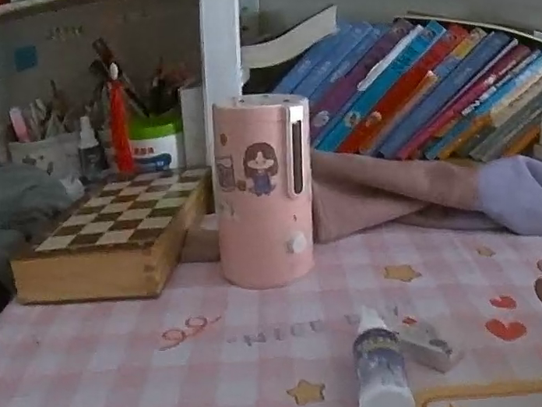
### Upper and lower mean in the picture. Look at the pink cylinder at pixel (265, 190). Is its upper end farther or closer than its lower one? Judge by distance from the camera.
Closer.

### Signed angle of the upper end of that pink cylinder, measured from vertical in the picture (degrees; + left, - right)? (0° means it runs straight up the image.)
5

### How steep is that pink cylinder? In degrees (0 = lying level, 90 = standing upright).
88°.

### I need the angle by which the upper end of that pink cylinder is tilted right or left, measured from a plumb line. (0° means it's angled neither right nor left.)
Left by 2°.

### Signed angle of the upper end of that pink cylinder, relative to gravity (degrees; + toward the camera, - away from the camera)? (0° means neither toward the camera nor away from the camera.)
0

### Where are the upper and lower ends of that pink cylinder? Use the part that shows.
(257, 94) and (274, 287)

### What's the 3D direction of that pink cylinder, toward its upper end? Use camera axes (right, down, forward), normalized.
[-0.09, -0.95, -0.31]

